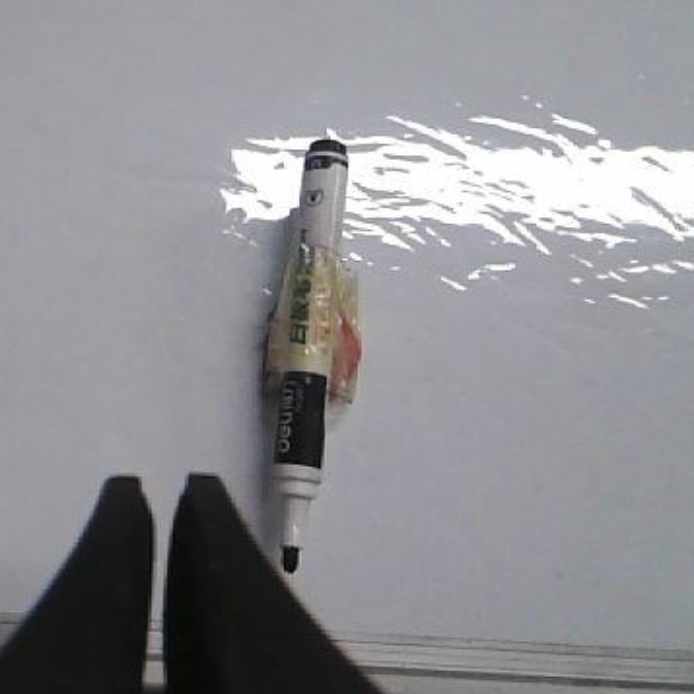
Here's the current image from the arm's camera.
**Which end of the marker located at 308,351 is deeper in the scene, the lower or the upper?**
the upper end

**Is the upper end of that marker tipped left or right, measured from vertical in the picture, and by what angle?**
right by 4 deg

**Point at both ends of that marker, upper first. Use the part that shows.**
325,138 and 291,572

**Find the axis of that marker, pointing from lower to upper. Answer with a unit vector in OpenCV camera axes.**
x=0.07, y=-0.96, z=0.26

